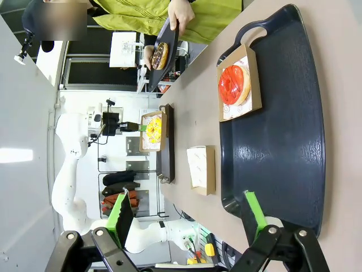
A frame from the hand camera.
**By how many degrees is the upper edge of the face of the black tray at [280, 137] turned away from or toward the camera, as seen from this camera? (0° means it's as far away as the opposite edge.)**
away from the camera by 1°

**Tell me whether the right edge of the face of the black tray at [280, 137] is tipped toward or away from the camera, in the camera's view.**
toward the camera

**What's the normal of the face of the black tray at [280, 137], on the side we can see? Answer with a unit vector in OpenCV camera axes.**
(-0.94, -0.01, -0.33)

